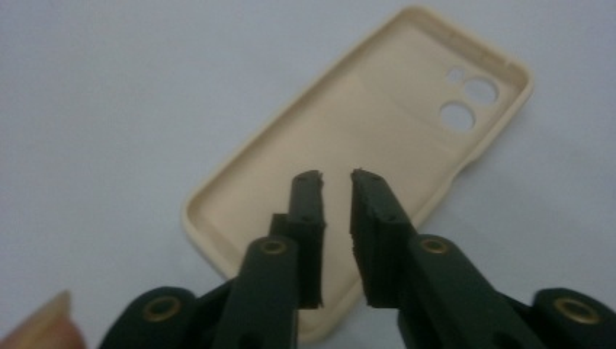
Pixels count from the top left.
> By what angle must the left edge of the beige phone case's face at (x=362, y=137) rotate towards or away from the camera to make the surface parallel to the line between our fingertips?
Turn it 3 deg towards the camera
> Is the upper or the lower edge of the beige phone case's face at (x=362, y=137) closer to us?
The lower edge
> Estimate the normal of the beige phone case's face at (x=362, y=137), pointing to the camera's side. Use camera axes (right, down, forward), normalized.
[-0.04, -0.39, -0.92]
